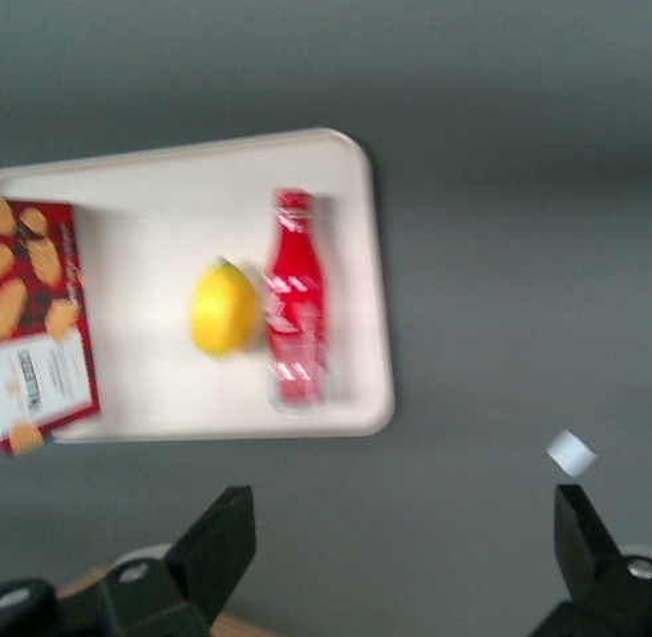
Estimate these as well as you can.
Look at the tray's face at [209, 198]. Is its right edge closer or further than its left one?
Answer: Closer
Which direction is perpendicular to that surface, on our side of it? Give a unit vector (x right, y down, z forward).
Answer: x=-0.31, y=0.15, z=-0.94
